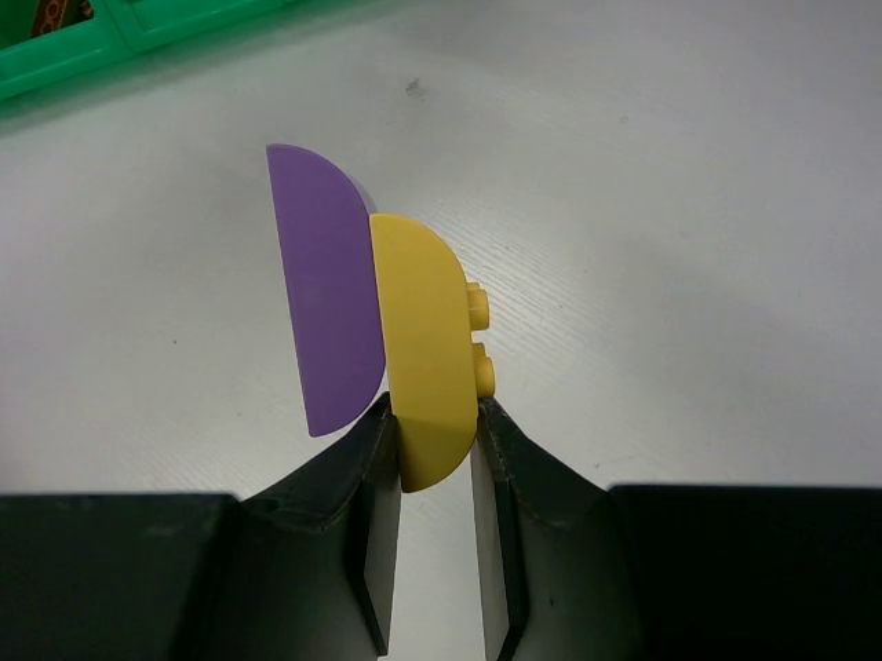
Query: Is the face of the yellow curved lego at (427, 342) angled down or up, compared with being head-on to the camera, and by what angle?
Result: 11 deg down
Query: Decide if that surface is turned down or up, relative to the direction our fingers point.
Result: Up
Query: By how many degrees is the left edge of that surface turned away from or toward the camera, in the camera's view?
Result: 3 deg toward
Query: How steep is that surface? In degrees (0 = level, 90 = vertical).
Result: 28 deg
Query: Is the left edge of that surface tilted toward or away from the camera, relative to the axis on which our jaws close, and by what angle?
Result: 5 deg toward
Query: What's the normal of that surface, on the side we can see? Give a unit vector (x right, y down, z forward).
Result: (0.07, 0.16, -0.98)
